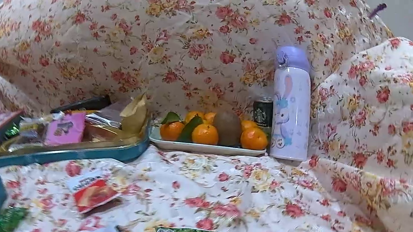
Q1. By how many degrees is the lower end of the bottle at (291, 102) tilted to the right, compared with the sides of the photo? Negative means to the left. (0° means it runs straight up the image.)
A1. -2

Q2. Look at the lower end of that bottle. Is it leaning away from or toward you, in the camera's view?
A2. toward

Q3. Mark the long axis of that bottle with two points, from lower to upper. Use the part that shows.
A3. (287, 159) and (291, 46)

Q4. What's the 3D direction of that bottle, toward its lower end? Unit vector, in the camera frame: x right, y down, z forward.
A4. x=-0.08, y=0.99, z=-0.11

